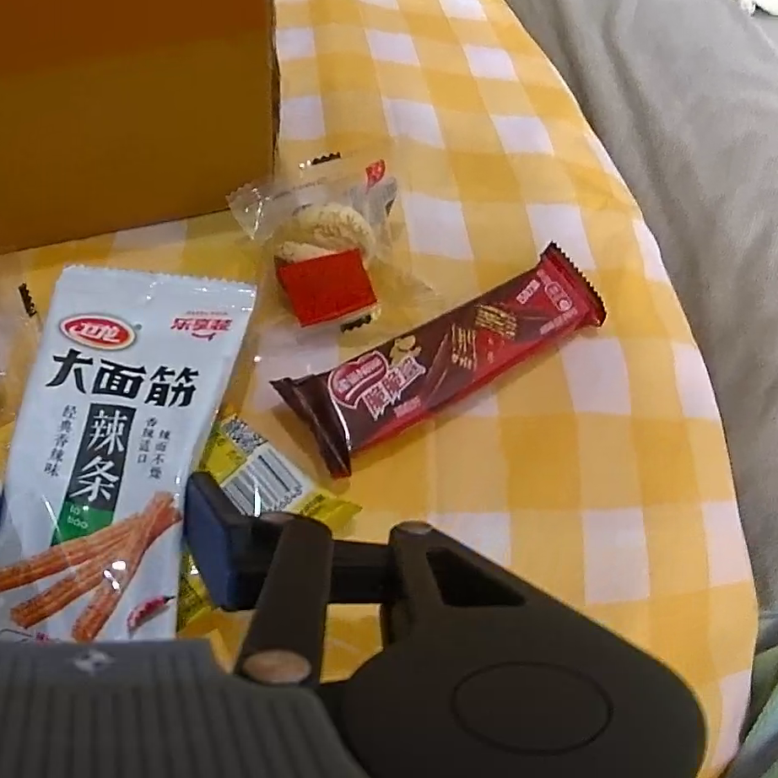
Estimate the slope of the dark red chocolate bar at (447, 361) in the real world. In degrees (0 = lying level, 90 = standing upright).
1 deg
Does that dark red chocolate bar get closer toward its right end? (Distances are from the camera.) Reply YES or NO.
NO
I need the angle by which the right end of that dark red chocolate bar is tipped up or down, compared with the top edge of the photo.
29 deg up
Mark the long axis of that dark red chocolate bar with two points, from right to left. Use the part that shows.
(590, 276) and (296, 438)
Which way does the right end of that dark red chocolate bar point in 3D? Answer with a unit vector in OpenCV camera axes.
[0.81, -0.40, 0.42]
